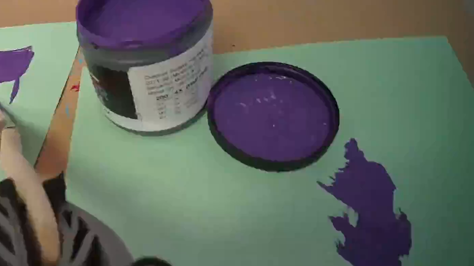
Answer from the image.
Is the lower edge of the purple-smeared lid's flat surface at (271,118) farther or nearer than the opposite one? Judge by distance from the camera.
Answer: Nearer
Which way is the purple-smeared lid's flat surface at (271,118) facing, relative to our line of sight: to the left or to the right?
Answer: Right
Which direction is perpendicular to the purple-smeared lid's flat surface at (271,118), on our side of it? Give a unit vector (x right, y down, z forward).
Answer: [0.07, -0.56, -0.83]
